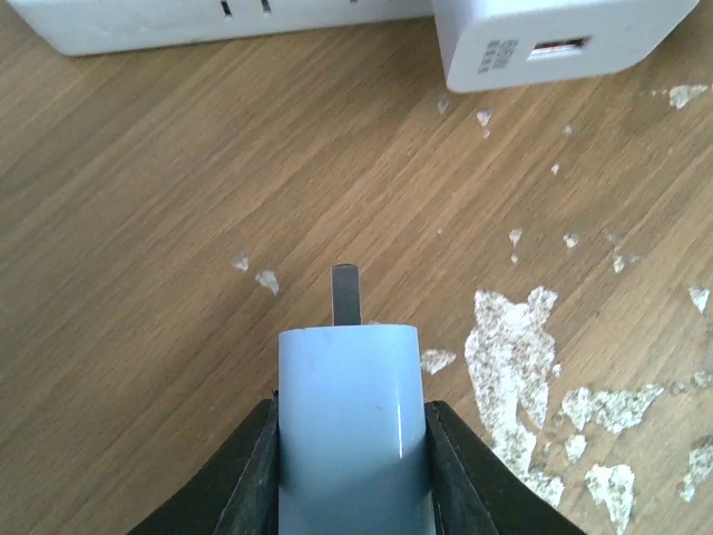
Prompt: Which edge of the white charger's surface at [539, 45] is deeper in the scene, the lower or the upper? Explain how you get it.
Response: Normal (right, down, forward): x=0.11, y=0.98, z=-0.13
Result: Lower.

